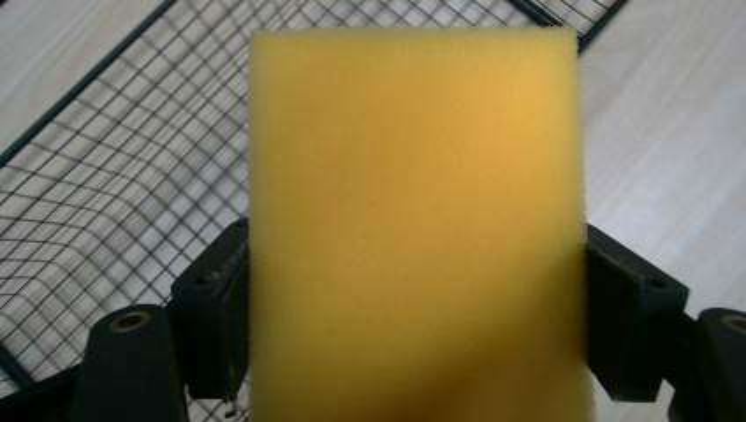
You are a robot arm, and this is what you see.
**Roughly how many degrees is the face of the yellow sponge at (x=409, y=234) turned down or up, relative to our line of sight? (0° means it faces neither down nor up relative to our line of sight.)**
Down by 6°.

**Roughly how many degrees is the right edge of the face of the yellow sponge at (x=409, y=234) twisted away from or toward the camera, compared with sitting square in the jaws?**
Away by 2°.

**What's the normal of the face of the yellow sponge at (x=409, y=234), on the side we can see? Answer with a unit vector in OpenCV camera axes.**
x=0.04, y=0.05, z=-1.00

